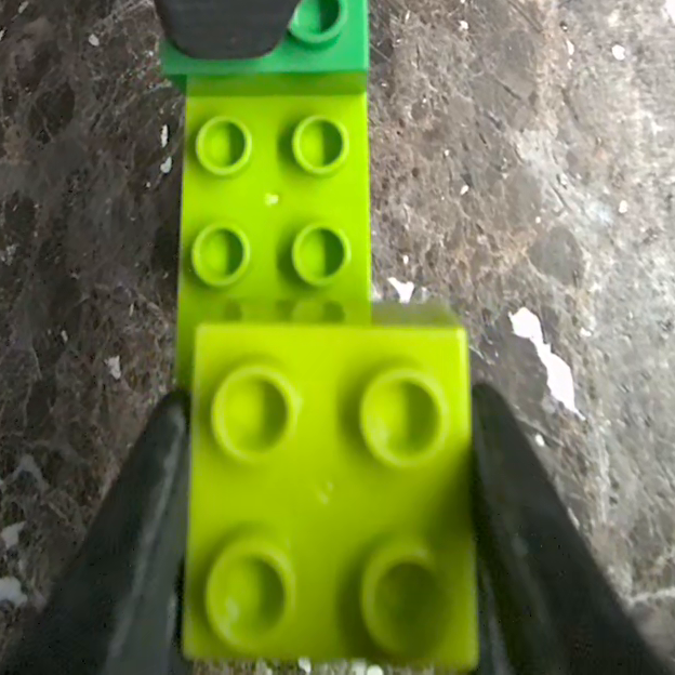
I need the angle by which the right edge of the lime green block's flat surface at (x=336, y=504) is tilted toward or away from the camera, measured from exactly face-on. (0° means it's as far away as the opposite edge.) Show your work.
Normal (right, down, forward): (0.03, 0.16, -0.99)
Result: Away by 2 degrees.
